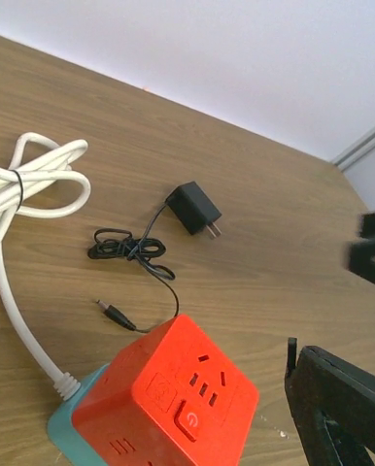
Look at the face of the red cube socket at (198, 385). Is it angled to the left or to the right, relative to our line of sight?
right
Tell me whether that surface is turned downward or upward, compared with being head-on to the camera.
up
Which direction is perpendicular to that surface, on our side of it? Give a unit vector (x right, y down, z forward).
(0.60, -0.56, -0.57)
